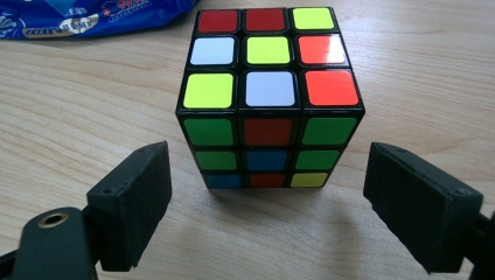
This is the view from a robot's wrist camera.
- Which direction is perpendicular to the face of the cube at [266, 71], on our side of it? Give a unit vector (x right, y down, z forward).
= (-0.03, -0.53, -0.85)
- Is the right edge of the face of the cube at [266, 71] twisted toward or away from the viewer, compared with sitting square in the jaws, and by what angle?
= 3° toward the viewer.
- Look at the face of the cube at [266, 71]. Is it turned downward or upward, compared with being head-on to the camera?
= Upward.
